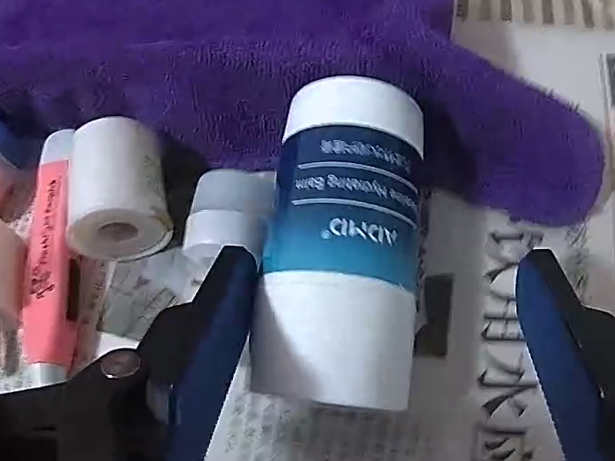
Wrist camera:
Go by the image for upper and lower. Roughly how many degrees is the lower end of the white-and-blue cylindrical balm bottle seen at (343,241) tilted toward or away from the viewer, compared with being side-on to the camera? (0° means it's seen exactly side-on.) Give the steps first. Ends: lower (329,404); upper (358,76)
Axis, upper to lower (right, down, forward): x=-0.11, y=0.95, z=-0.30
Result: 18 degrees toward
